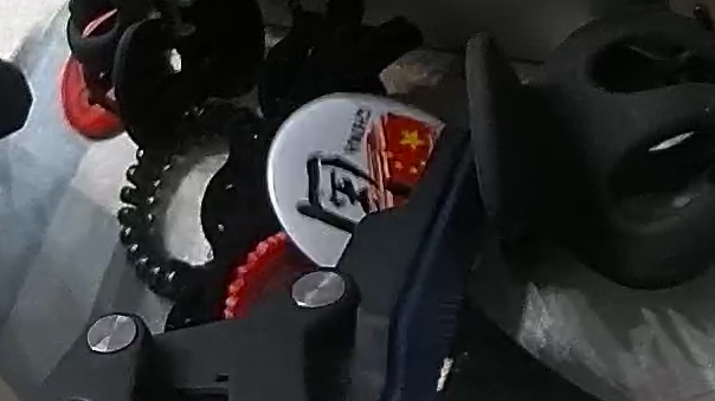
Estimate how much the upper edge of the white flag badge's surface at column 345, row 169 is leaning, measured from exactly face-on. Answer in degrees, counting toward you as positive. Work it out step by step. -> Normal (right, down, forward): [-0.11, -0.22, -0.97]
Result: -15
